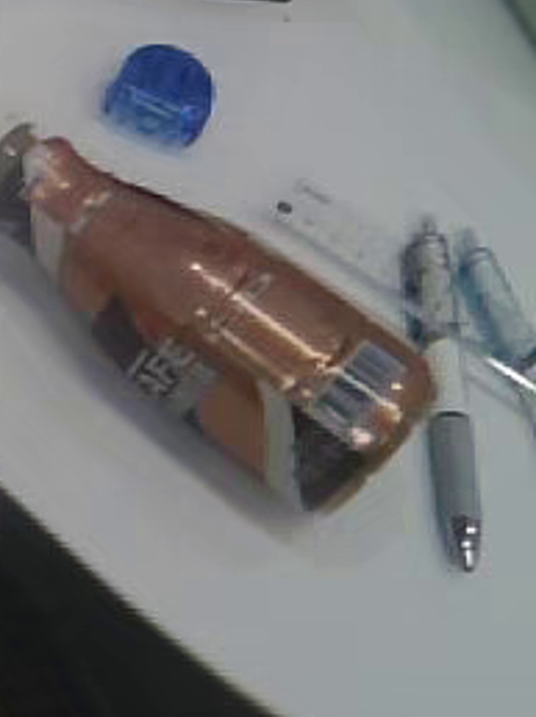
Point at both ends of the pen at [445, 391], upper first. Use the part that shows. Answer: [424, 218] and [467, 571]
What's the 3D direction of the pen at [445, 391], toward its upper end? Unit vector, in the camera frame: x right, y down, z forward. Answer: [0.00, -0.79, 0.61]
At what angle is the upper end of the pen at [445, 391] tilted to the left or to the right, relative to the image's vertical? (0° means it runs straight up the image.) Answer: 7 deg to the left
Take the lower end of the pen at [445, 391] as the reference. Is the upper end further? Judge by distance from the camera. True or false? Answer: true
